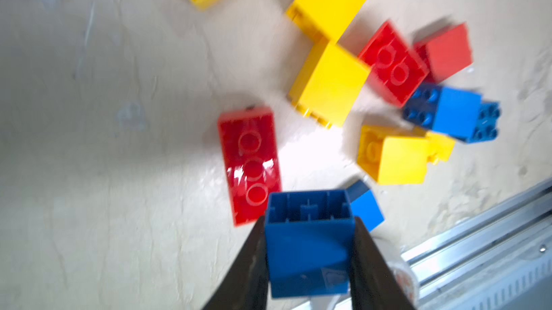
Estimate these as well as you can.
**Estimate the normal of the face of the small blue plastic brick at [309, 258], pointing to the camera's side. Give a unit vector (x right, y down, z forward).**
[-0.13, 0.45, -0.89]

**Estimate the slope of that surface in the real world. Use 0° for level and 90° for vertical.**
16 deg.

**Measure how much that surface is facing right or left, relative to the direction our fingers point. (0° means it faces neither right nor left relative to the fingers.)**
0 deg.

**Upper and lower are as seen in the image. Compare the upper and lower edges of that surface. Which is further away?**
Lower.

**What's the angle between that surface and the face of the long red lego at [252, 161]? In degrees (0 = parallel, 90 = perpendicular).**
16 deg.

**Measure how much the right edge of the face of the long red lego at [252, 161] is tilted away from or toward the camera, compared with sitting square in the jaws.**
16 deg away.

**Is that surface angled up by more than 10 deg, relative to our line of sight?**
No.

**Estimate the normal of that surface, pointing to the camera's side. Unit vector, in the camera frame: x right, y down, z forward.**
[0.13, 0.36, -0.92]

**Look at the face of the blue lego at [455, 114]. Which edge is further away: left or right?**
Right.

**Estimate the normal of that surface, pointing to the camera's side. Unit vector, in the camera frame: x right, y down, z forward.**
[0.11, 0.36, -0.93]

